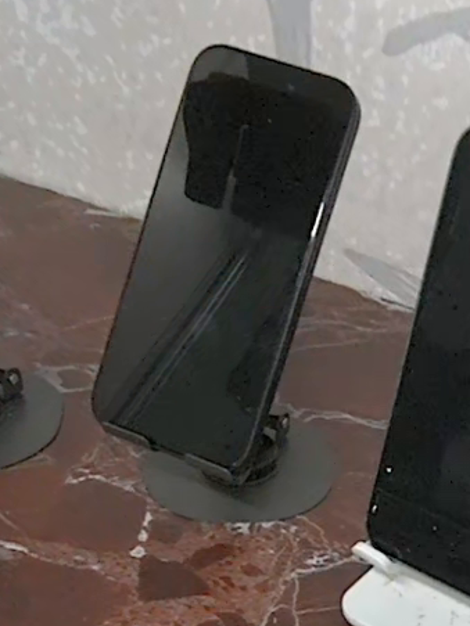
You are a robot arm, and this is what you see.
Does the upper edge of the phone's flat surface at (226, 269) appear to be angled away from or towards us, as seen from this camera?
away from us

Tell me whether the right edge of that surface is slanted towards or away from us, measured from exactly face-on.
towards us

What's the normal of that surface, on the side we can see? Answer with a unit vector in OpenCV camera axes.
(-0.42, -0.18, -0.89)

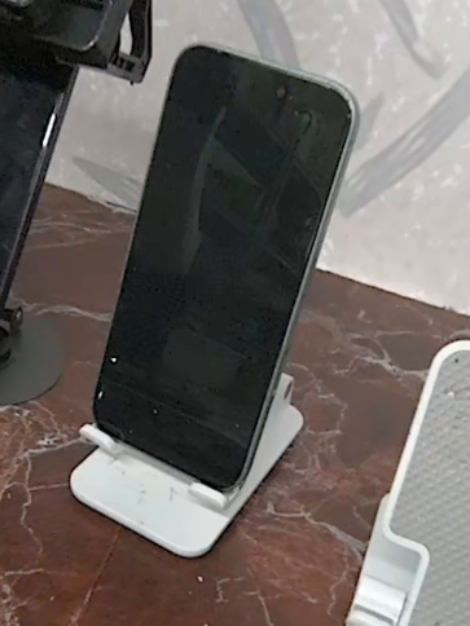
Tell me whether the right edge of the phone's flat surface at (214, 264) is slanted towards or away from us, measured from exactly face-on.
towards us

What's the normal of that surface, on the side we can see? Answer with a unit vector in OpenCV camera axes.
(-0.37, 0.12, -0.92)

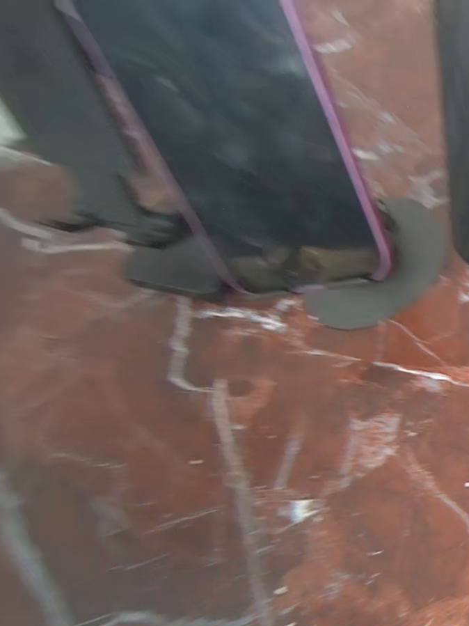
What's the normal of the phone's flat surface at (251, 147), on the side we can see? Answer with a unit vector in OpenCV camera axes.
(-0.49, 0.44, -0.75)

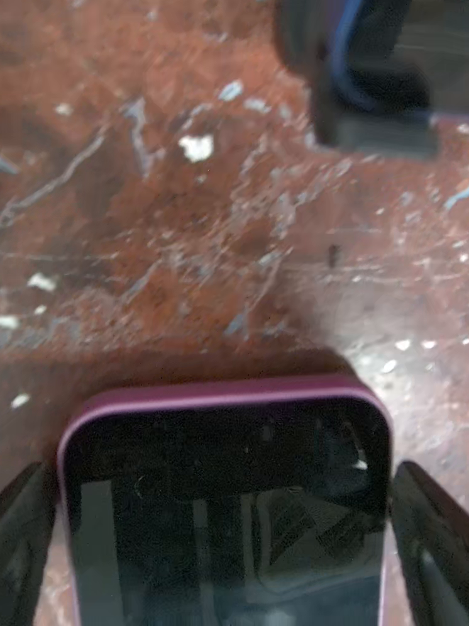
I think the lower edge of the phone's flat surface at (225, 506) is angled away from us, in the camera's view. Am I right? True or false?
true

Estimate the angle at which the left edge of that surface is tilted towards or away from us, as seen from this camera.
towards us by 6 degrees

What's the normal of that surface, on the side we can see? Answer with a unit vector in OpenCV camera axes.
(0.10, 0.26, -0.96)

